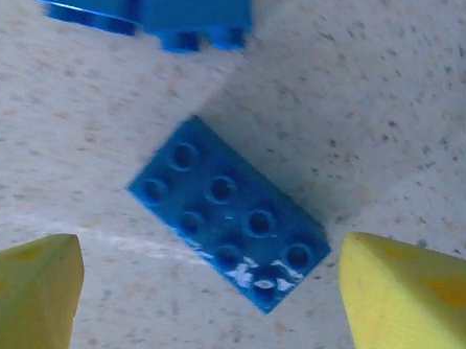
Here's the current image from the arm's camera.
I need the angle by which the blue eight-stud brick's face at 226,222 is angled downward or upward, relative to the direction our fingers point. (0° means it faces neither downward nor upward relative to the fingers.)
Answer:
up by 21°
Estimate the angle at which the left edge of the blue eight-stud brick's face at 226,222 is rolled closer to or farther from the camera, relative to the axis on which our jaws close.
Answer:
farther by 7°
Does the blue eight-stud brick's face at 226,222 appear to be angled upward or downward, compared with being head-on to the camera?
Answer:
down
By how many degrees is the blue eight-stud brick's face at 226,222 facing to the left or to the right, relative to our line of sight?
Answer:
left by 5°
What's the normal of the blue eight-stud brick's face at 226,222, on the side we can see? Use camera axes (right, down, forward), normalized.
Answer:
(-0.07, 0.26, -0.96)
